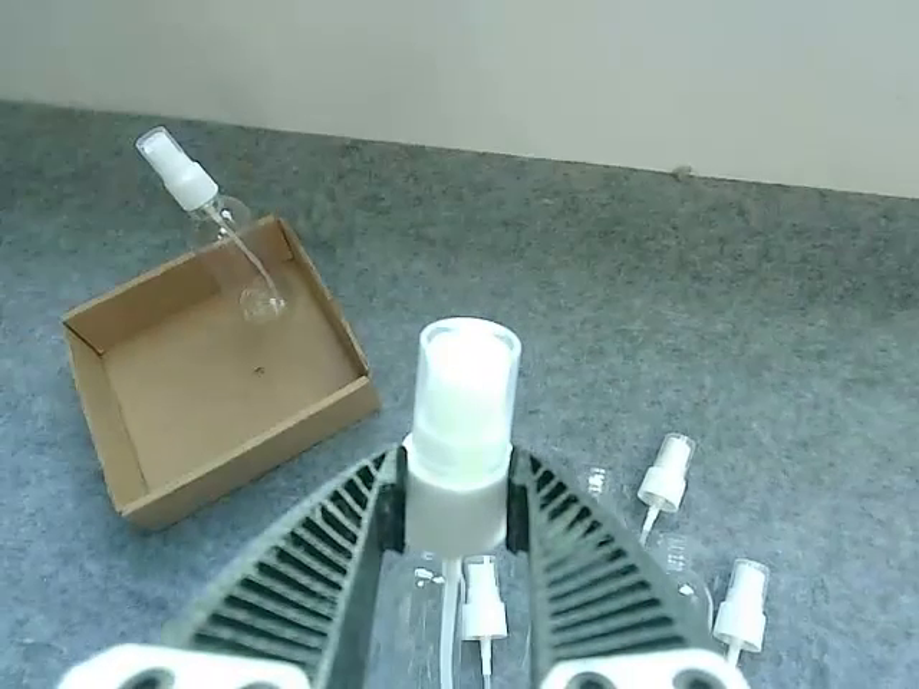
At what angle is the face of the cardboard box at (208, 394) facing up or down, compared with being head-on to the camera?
28 deg up
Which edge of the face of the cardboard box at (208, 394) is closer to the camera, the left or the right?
Right
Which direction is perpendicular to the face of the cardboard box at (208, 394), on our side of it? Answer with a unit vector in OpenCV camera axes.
x=-0.11, y=-0.49, z=-0.86
